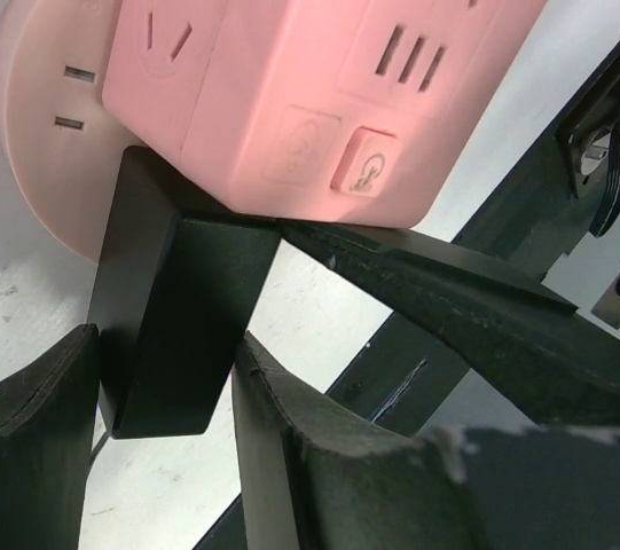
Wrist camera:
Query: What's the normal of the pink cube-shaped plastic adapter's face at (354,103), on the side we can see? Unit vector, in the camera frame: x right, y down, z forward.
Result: (0.60, 0.53, -0.59)
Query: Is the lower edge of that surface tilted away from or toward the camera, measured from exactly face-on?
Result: away from the camera
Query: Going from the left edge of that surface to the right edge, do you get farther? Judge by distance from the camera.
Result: yes
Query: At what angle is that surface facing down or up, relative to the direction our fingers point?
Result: 14 degrees up
